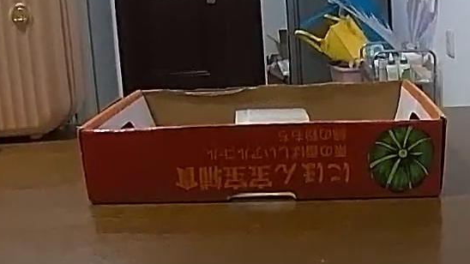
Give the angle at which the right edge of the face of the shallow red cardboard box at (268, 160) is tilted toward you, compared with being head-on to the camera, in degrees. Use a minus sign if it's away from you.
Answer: 4
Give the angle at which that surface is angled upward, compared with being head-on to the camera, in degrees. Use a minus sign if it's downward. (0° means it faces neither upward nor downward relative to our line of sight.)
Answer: -18
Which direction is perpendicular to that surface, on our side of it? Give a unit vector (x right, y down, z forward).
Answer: [-0.11, 0.26, -0.96]
